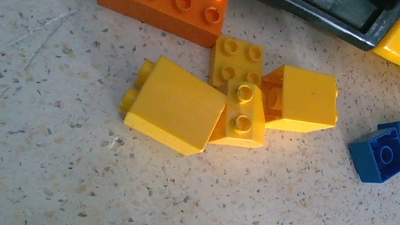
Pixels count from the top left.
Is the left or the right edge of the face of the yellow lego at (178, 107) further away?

Right

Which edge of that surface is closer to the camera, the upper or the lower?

Lower

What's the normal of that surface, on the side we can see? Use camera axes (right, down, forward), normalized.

[0.27, -0.17, -0.95]

